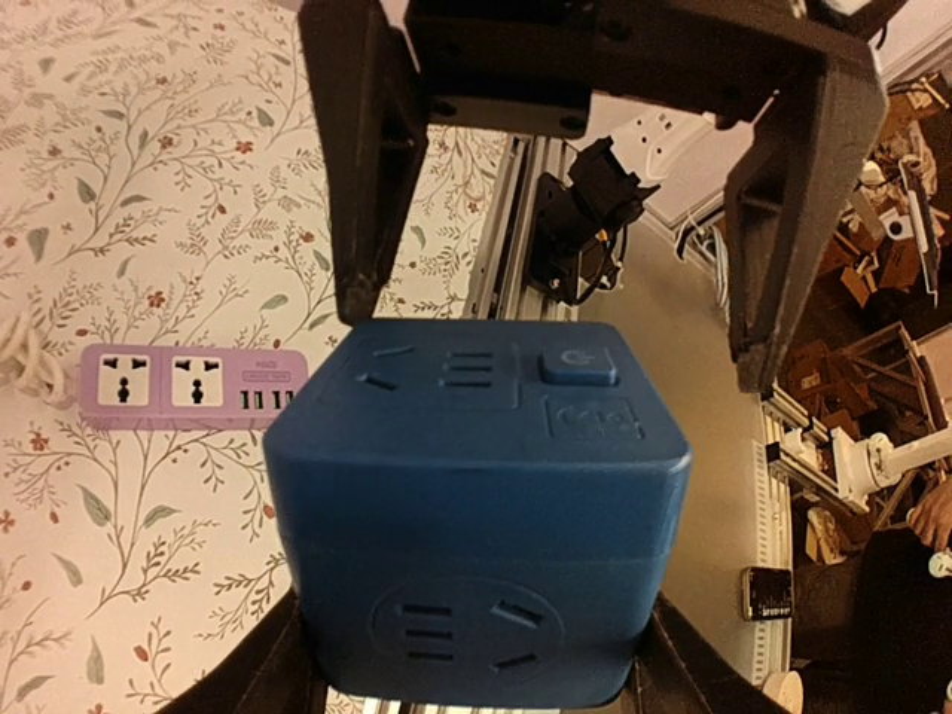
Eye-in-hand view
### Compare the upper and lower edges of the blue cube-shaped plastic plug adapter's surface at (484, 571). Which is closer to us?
Upper.

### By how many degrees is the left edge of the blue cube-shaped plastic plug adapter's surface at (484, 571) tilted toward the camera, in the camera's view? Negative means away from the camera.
-3

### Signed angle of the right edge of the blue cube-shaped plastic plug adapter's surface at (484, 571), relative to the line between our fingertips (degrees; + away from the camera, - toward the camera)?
-3

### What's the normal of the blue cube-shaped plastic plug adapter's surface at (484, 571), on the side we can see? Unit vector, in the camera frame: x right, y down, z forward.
[-0.06, 0.35, -0.93]

